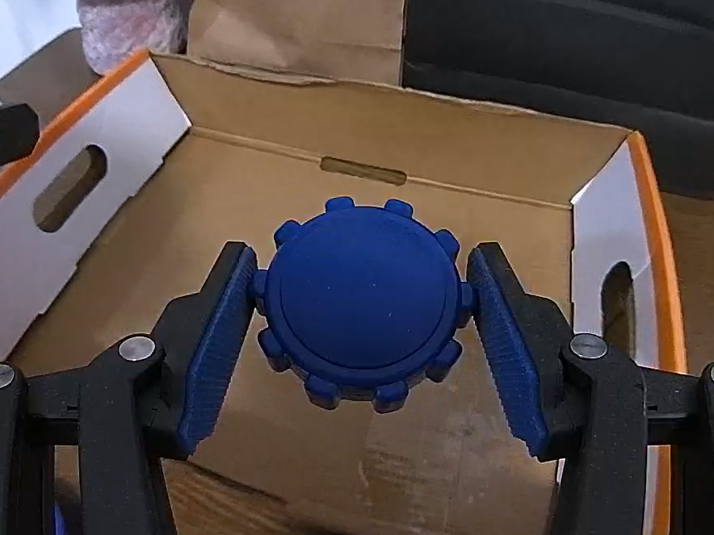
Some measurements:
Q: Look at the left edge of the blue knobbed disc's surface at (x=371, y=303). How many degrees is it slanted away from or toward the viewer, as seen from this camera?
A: 2 degrees toward
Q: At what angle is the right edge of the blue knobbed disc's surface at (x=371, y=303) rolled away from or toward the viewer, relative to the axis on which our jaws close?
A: 1 degree away
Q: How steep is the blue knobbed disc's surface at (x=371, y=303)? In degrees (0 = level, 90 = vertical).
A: 15 degrees
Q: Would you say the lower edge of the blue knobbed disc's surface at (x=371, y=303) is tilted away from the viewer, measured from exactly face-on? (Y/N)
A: N
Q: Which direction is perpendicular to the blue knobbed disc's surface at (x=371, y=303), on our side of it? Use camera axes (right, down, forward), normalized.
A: [0.00, -0.36, -0.93]
